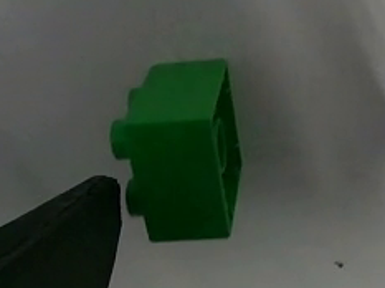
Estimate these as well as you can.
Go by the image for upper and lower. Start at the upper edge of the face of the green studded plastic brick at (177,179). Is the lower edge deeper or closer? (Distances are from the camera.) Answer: Deeper
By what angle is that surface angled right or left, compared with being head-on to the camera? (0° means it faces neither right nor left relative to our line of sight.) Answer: Left by 11°
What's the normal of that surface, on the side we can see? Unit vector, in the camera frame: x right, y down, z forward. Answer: x=-0.15, y=0.48, z=-0.87
